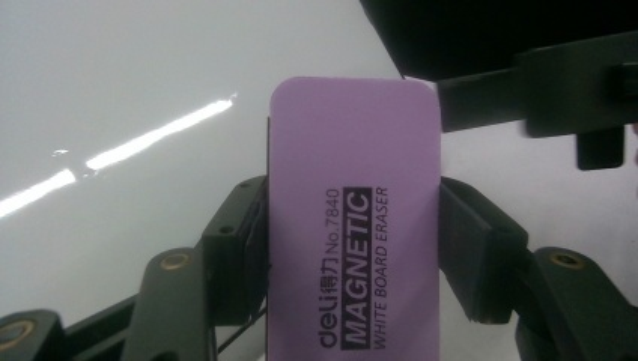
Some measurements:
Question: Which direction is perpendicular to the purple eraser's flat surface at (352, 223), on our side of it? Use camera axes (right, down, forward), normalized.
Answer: [0.01, -0.03, -1.00]

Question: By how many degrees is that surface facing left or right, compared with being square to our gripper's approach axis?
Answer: 0 degrees

